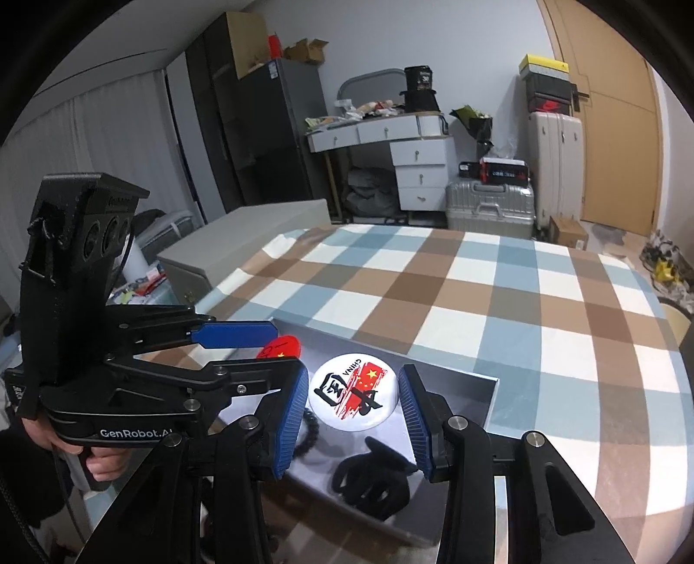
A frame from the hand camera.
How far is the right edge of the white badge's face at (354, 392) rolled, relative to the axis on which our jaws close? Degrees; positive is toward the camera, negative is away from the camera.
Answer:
4
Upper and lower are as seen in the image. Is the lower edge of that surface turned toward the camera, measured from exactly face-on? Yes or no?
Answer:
Yes.
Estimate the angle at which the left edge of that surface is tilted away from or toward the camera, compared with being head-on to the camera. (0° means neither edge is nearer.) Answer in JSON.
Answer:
{"direction": "away", "degrees": 5}
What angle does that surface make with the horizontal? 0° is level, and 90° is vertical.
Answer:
10 deg.
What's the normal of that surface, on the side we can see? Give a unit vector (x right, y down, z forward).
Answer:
x=-0.09, y=-0.77, z=-0.63
